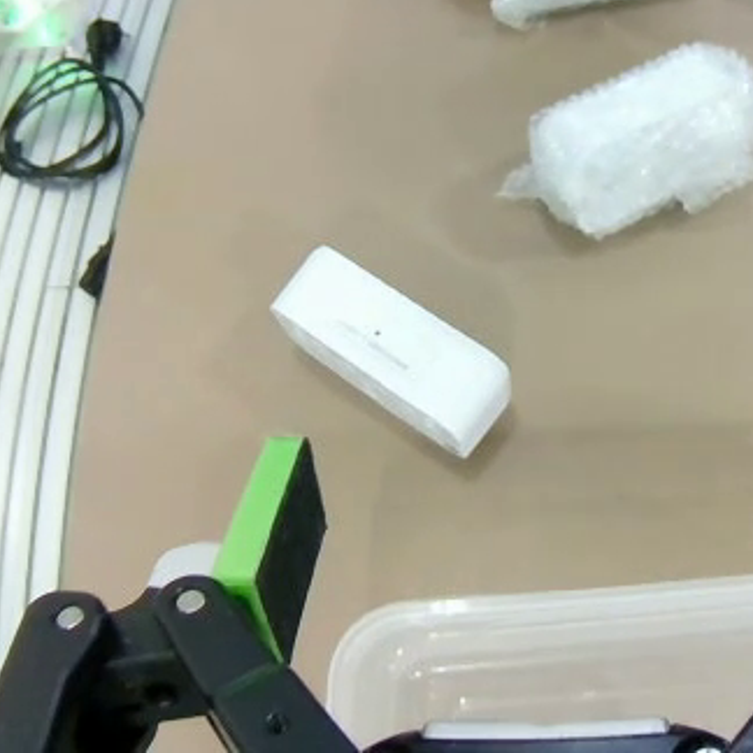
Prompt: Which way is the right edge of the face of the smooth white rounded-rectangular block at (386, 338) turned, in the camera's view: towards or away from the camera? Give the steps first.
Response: Normal (right, down, forward): (-0.17, -0.32, -0.93)
Result: Towards the camera.

